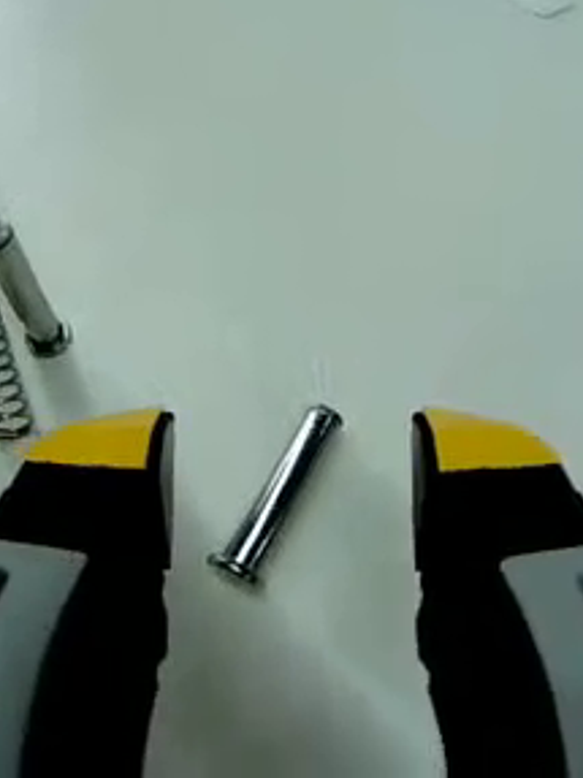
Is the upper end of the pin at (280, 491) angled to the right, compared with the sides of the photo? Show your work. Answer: Ends: upper (328, 405); lower (230, 574)
Result: Yes
